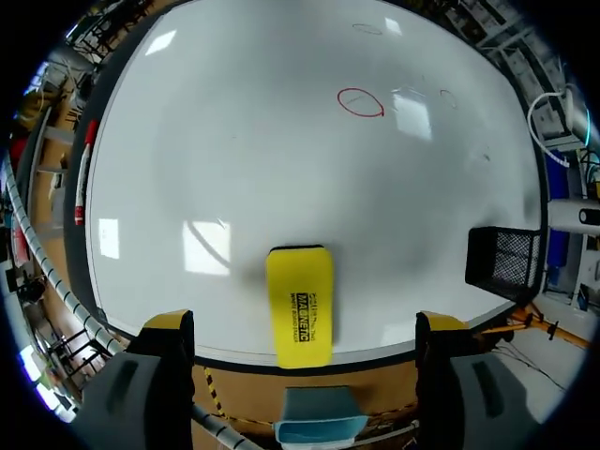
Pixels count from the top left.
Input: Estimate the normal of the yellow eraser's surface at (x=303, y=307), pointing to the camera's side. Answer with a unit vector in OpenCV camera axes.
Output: x=0.05, y=0.03, z=-1.00
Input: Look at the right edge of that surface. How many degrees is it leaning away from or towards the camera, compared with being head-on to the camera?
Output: 4 deg away from the camera.
